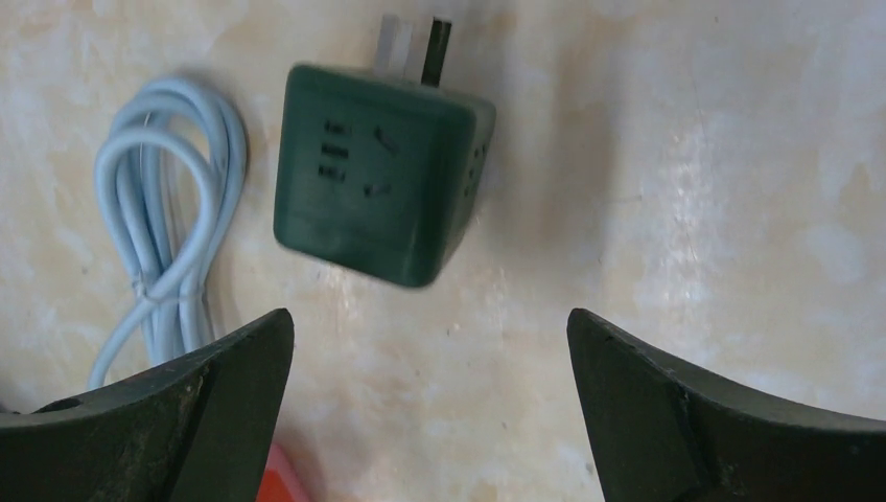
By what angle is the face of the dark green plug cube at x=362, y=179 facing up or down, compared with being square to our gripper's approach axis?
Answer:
Up by 28°
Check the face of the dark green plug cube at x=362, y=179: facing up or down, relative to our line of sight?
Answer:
Down
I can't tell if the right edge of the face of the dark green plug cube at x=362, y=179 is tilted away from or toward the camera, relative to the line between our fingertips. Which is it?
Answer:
Toward
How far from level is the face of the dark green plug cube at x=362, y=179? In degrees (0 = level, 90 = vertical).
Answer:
1°
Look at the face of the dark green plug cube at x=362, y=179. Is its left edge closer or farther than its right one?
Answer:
Farther
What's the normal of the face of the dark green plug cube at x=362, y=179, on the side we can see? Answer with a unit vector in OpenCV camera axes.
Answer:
(-0.23, 0.35, -0.91)
